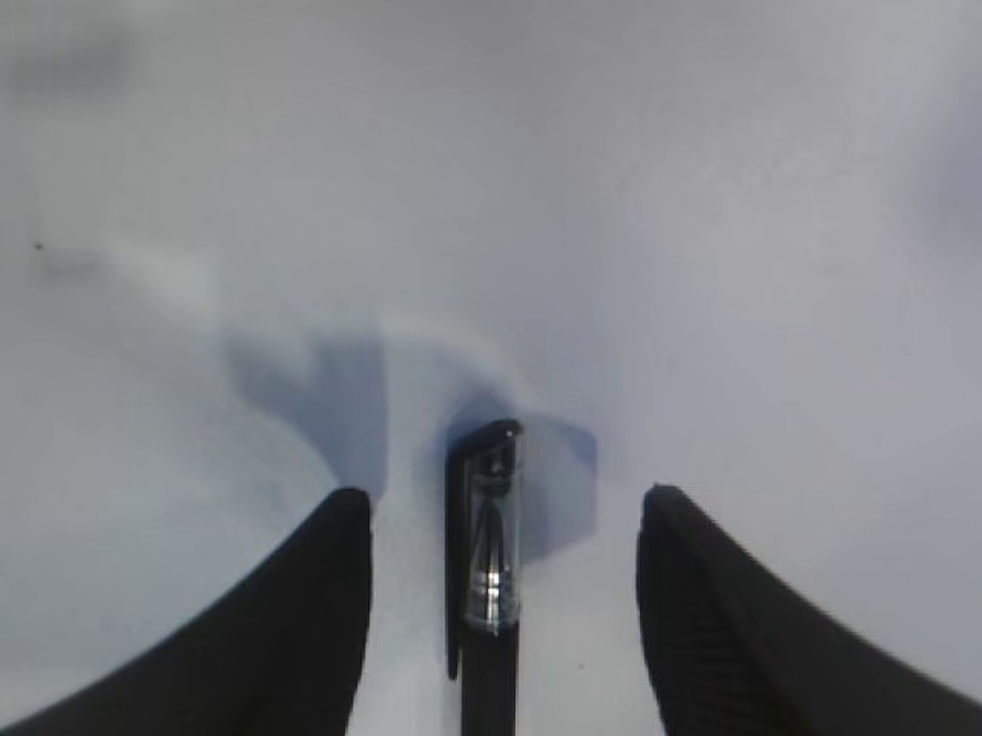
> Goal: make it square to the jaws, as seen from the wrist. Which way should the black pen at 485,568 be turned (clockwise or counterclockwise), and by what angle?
turn it 1° clockwise
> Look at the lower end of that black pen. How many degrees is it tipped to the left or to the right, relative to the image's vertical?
1° to the right
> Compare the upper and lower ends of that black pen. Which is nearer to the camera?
the upper end
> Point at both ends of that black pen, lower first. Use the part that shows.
487,735 and 483,420
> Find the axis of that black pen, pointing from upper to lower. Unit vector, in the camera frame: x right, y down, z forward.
(0.01, 0.96, 0.27)
